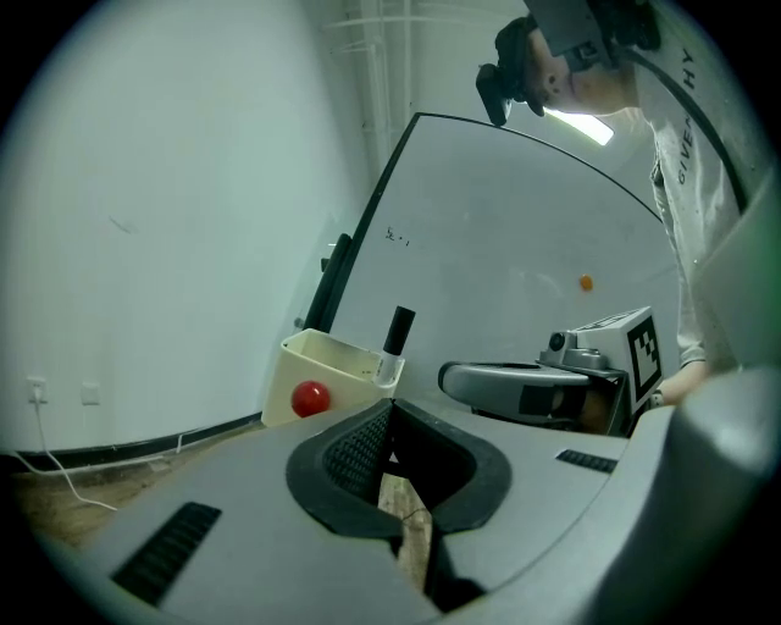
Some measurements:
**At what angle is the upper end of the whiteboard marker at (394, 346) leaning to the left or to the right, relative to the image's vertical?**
19° right

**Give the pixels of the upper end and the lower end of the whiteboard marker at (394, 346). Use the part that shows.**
(407, 308) and (380, 386)

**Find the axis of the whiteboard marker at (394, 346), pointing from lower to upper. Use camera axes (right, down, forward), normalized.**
[0.33, -0.94, 0.05]

